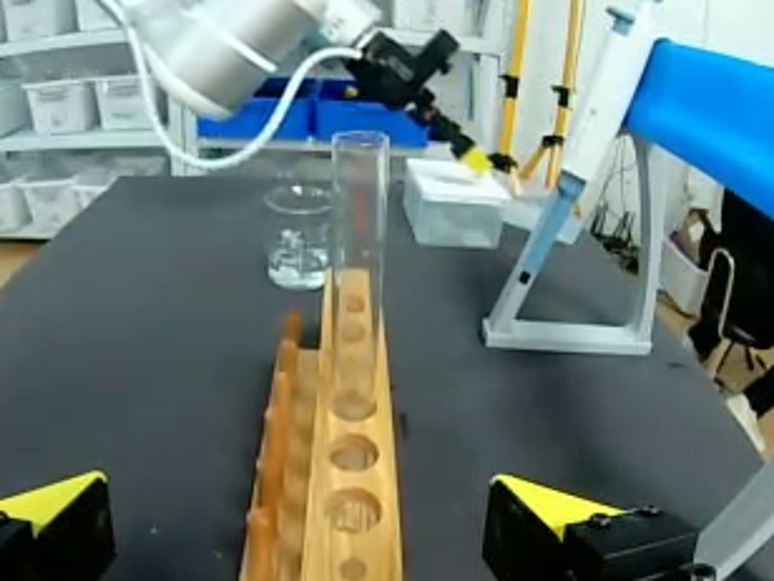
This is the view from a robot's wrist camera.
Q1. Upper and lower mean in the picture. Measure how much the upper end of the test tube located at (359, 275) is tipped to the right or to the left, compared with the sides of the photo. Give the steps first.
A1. Ends: upper (361, 131); lower (354, 419)
Result: To the right by 1°

